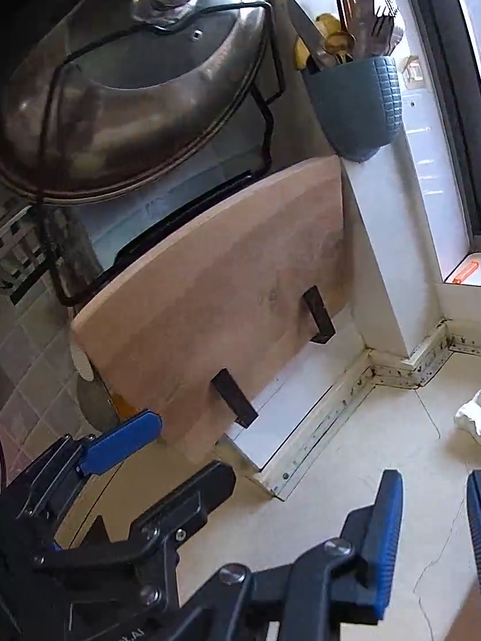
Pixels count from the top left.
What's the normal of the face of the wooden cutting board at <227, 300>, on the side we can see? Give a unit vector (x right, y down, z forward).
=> x=0.61, y=0.36, z=-0.71
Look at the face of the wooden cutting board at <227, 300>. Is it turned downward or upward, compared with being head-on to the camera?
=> down
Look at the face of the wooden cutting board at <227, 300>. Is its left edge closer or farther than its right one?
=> closer
